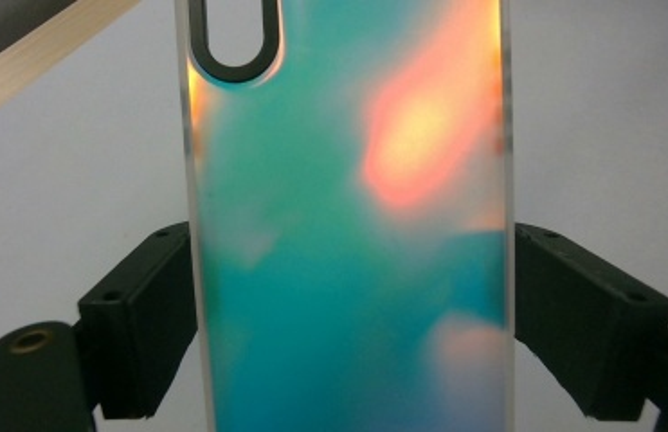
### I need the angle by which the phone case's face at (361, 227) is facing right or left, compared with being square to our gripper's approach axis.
0 deg.

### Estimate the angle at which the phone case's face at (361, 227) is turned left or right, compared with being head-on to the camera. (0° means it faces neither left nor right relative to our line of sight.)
Right by 6 deg.

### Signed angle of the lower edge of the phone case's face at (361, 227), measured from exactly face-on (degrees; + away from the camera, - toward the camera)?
7

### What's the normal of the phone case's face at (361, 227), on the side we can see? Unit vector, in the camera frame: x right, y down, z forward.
x=0.04, y=0.08, z=-1.00

